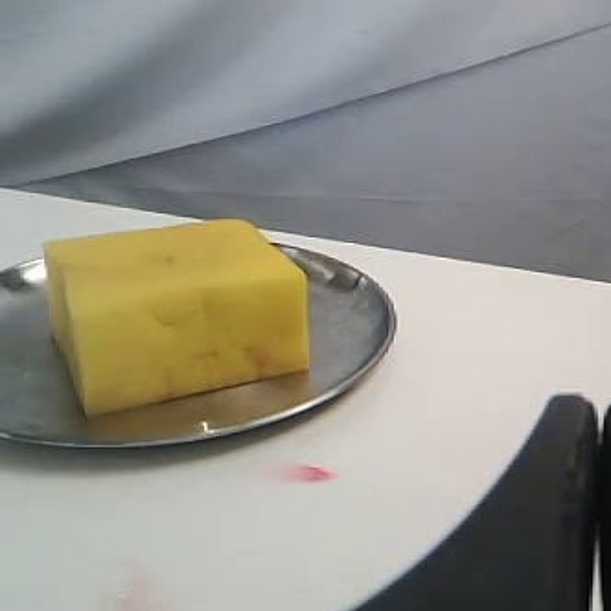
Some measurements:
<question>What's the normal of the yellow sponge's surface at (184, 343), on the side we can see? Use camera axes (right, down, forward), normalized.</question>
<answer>(0.34, 0.35, -0.88)</answer>
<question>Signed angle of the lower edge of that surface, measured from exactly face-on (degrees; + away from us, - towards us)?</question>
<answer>23</answer>
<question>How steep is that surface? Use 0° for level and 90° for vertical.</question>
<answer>85 degrees</answer>
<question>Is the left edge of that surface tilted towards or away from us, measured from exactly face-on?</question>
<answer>towards</answer>
